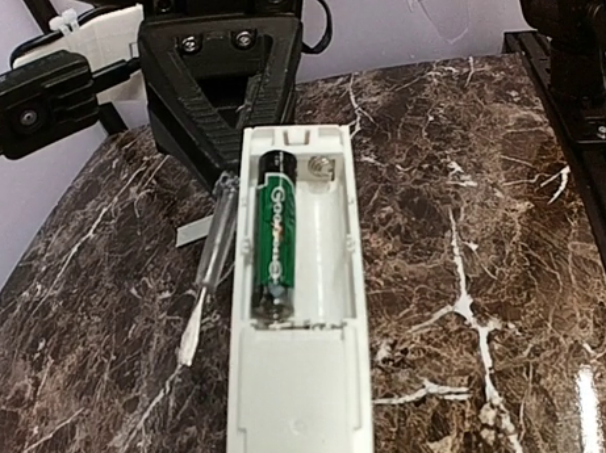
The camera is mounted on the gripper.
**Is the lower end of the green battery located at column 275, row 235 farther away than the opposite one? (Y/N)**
N

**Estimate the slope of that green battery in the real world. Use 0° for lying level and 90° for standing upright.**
16 deg

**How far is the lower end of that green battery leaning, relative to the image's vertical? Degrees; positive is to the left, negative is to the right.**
1

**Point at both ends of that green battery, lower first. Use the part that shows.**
column 274, row 321 and column 276, row 150

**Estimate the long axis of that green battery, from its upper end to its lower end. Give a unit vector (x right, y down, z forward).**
[0.02, 0.85, -0.52]

